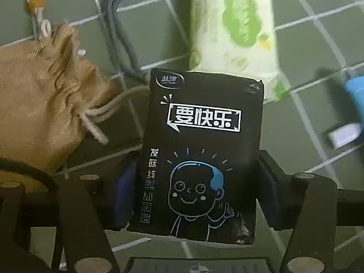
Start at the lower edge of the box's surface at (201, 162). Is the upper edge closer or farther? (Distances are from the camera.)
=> Farther
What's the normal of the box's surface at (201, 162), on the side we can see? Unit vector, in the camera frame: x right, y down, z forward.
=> (-0.03, -0.21, -0.98)
